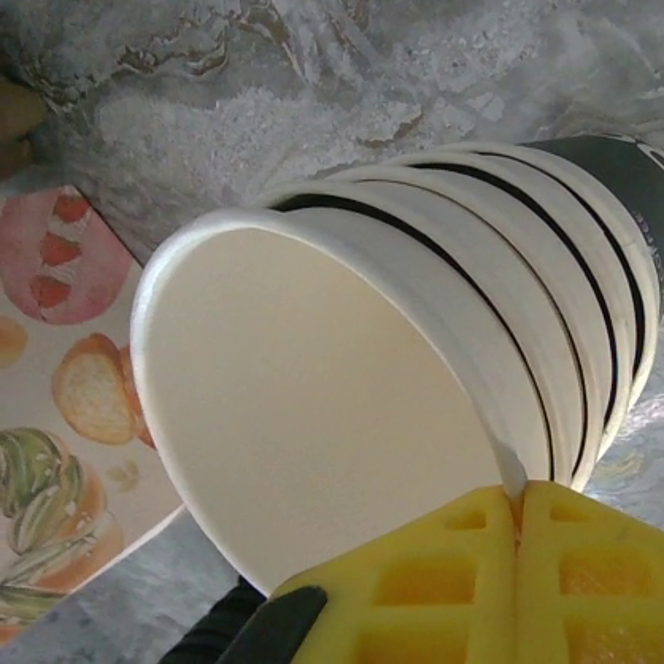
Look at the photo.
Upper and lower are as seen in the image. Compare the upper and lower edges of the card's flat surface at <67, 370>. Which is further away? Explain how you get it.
Normal (right, down, forward): (0.51, -0.47, -0.72)
Result: Upper.
